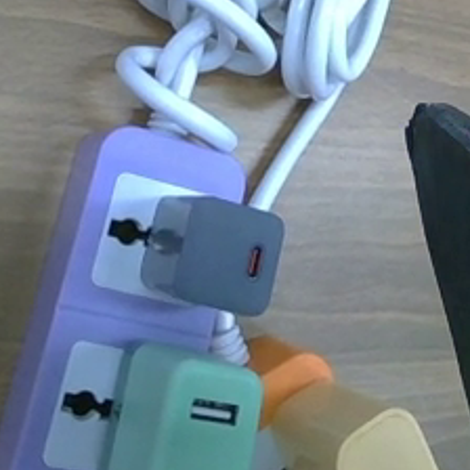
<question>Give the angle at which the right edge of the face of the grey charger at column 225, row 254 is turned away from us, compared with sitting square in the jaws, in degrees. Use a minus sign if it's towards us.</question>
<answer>17</answer>
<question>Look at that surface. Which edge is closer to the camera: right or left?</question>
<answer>Left.</answer>
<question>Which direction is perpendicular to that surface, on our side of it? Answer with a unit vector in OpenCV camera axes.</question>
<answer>(0.30, 0.10, -0.95)</answer>
